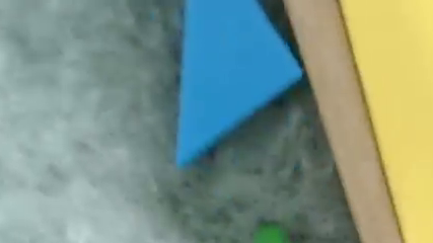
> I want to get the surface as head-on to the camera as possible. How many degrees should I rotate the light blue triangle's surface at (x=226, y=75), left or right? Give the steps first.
Normal (right, down, forward): [-0.12, 0.19, -0.97]
Result: turn it right by 6°
